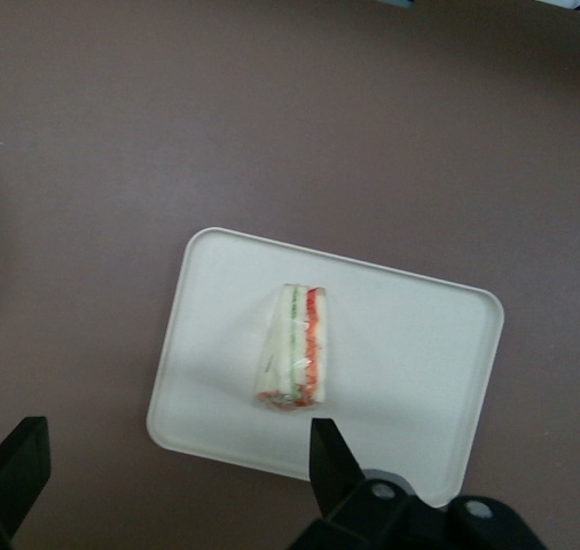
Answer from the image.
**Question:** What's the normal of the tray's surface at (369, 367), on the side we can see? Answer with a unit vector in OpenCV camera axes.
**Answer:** (0.16, 0.01, -0.99)

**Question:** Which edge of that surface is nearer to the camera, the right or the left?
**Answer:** left

